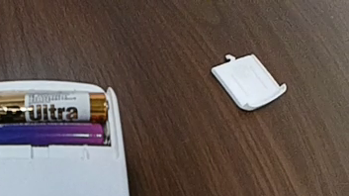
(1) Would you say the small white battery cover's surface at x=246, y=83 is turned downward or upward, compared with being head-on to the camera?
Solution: up
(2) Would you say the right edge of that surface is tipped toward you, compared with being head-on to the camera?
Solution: no
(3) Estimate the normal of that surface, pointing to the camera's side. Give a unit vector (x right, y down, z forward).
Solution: [0.40, -0.59, -0.70]
